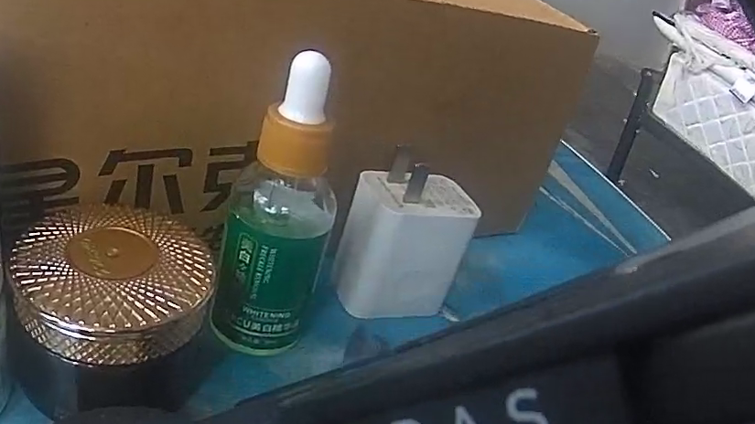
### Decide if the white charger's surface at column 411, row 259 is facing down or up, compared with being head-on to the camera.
Down

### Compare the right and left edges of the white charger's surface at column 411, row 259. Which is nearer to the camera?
Left

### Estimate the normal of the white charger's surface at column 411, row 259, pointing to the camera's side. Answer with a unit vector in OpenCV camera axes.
x=0.40, y=0.56, z=-0.73

